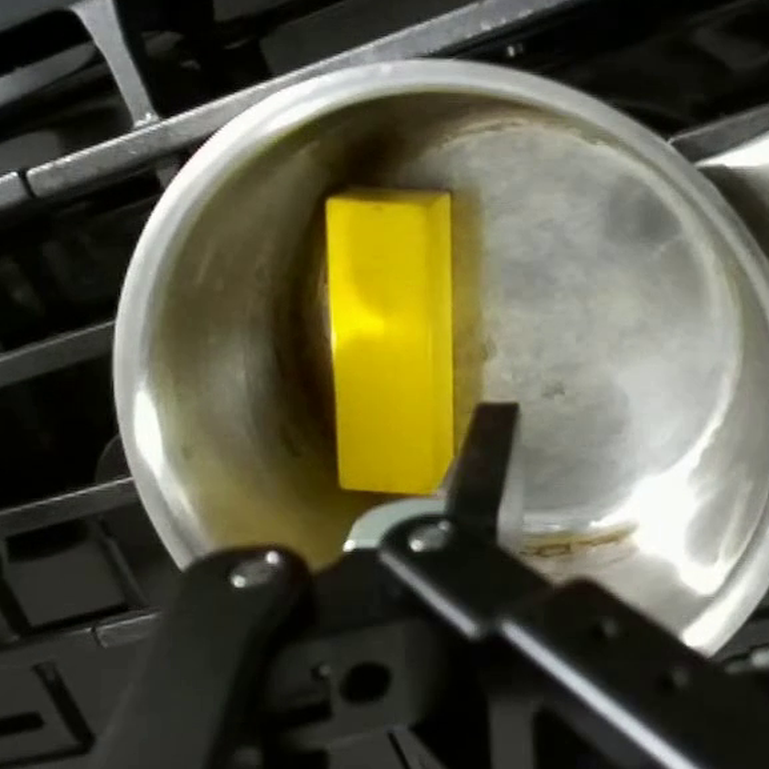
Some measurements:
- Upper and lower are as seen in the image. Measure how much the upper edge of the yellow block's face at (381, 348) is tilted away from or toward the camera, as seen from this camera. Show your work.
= Normal (right, down, forward): x=-0.23, y=0.35, z=-0.91
Result: 19 degrees toward
